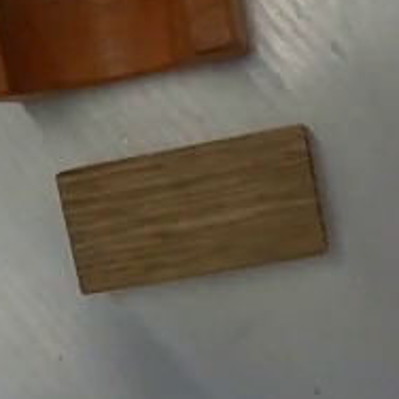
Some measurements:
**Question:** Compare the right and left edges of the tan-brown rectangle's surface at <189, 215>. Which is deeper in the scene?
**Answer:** Left.

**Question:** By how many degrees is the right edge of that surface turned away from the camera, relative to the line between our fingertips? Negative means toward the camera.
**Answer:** -7

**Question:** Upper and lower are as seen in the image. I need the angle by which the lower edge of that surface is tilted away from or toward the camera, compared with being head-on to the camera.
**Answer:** 7° away.

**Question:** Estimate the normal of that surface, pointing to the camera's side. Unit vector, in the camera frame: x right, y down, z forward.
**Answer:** [-0.17, 0.11, -0.98]

